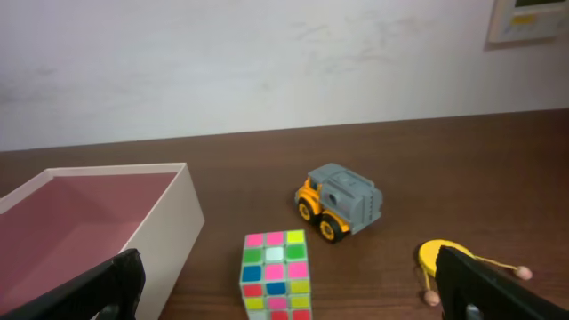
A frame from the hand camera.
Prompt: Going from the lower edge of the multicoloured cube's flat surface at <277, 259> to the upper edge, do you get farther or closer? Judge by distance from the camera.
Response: farther

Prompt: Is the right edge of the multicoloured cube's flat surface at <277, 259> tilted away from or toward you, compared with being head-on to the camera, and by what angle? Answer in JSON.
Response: {"direction": "toward", "degrees": 8}

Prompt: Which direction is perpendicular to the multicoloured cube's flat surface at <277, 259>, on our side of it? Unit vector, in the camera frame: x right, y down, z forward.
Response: x=-0.10, y=-0.86, z=-0.51

